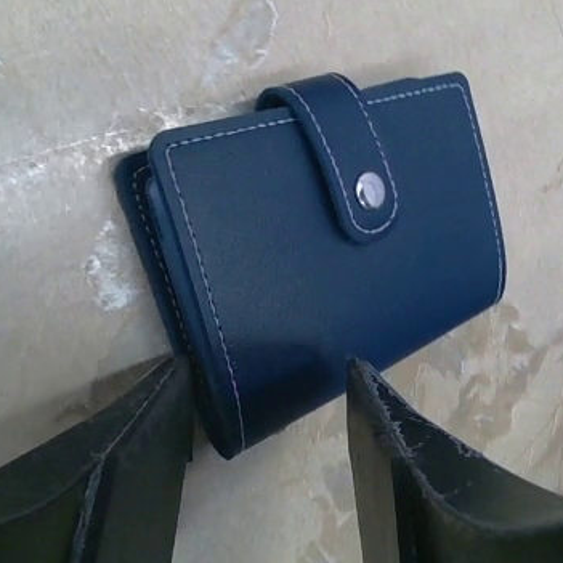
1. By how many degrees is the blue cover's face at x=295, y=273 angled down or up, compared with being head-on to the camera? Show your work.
Normal (right, down, forward): [0.54, 0.02, -0.84]
Result: 1° down
